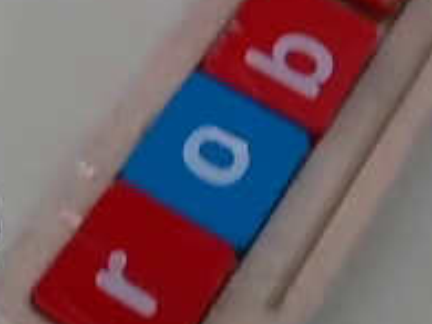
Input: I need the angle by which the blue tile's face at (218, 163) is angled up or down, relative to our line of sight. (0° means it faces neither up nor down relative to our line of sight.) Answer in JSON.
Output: {"direction": "up", "degrees": 23}
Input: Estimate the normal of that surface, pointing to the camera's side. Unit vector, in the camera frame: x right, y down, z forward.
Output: [0.10, -0.39, -0.92]
